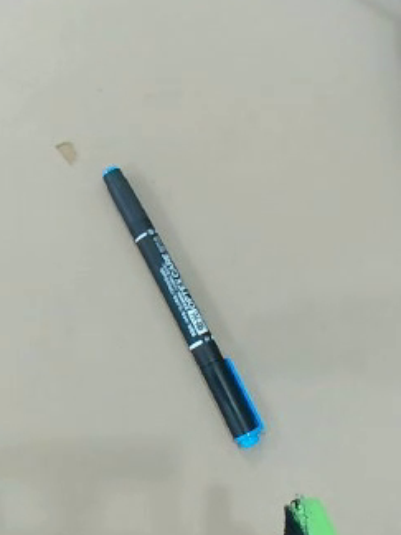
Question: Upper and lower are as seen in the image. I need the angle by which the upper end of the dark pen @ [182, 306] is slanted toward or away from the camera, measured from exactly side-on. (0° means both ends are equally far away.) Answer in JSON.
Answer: {"direction": "away", "degrees": 11}

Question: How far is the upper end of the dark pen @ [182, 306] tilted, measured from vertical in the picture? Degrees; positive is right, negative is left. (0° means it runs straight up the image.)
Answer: -28

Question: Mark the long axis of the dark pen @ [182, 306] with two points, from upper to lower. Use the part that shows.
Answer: [107, 169] and [254, 445]

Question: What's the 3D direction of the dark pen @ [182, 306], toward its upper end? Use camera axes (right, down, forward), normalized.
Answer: x=-0.47, y=-0.86, z=0.21

